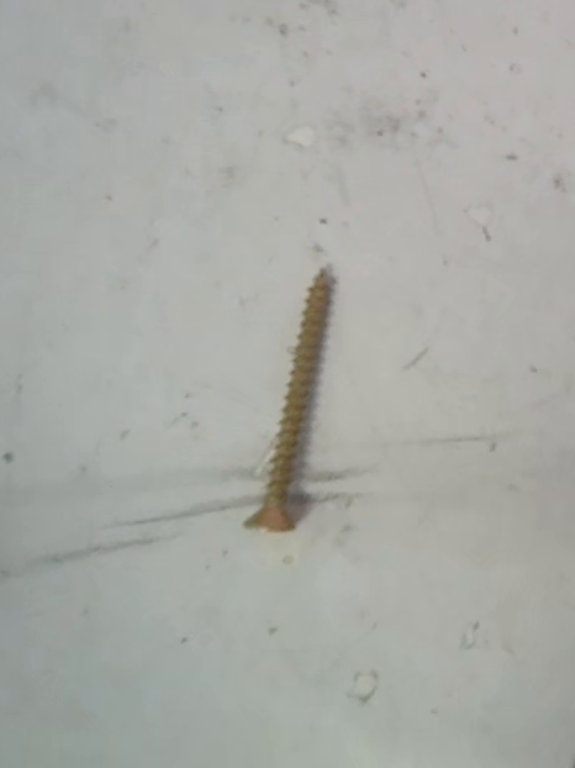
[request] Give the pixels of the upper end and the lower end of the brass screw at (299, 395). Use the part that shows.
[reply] (326, 268) and (269, 531)
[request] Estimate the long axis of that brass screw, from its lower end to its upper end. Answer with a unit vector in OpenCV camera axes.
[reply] x=0.18, y=-0.98, z=0.03
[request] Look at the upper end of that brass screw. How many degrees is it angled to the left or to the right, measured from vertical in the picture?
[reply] 12 degrees right.
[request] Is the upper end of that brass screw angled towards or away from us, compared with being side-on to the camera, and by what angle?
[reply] 1 degree away.
